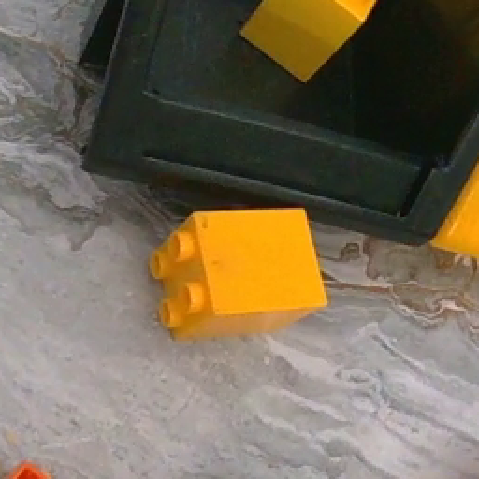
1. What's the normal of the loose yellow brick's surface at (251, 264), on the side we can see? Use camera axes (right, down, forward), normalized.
[0.43, -0.35, -0.83]
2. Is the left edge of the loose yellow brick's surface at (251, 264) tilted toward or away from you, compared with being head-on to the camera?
toward
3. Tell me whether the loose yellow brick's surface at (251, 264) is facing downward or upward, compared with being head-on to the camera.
up
